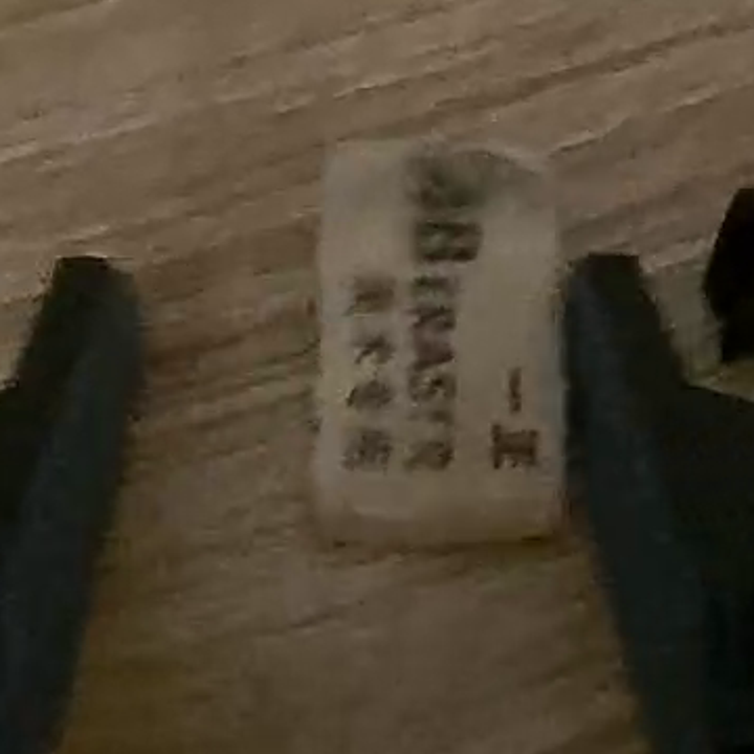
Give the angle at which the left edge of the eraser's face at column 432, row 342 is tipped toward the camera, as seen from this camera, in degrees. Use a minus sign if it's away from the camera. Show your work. Normal (right, down, forward): x=0.02, y=-0.30, z=-0.95
Result: 3
